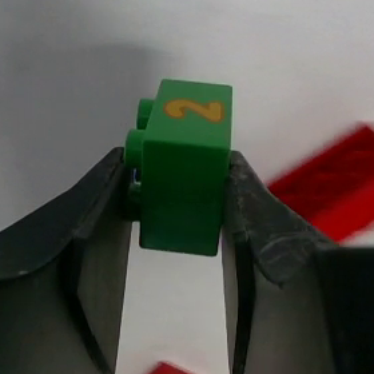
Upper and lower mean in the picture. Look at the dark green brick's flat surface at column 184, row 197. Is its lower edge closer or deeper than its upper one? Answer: Deeper
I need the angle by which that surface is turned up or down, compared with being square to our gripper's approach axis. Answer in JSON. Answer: {"direction": "up", "degrees": 31}
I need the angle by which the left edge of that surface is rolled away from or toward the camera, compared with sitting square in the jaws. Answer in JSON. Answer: {"direction": "away", "degrees": 2}
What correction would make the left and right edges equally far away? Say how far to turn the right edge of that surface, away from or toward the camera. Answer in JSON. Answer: {"turn": "away", "degrees": 5}
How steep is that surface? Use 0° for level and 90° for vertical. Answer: 15 deg
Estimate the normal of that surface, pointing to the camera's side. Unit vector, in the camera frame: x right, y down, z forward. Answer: [-0.07, 0.48, -0.87]
